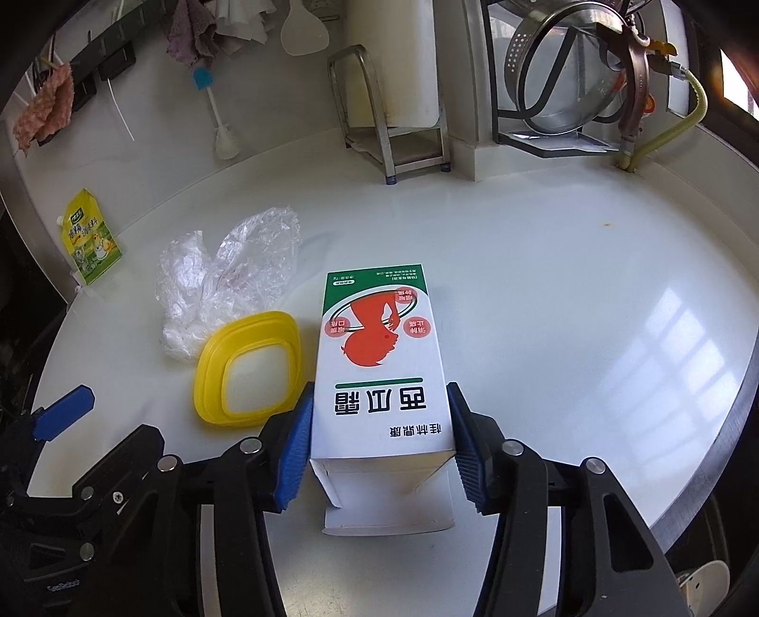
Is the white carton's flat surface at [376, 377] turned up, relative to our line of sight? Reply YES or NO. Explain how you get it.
Normal (right, down, forward): x=-0.09, y=-0.68, z=-0.73
Result: YES
